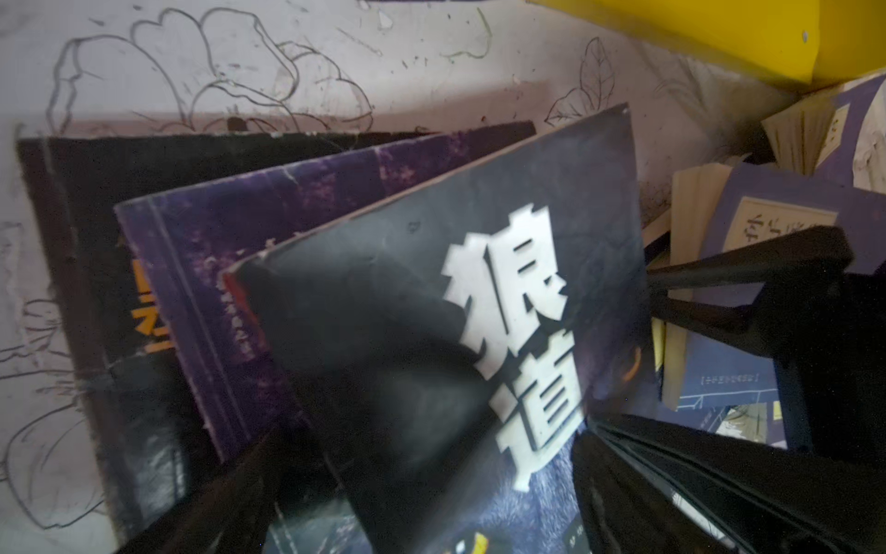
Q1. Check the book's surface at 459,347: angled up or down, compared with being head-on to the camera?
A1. Down.

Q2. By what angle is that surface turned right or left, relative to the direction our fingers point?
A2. 29° right.

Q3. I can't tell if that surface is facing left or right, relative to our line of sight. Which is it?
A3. Right.

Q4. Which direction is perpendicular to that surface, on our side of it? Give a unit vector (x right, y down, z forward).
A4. (0.53, 0.12, -0.84)

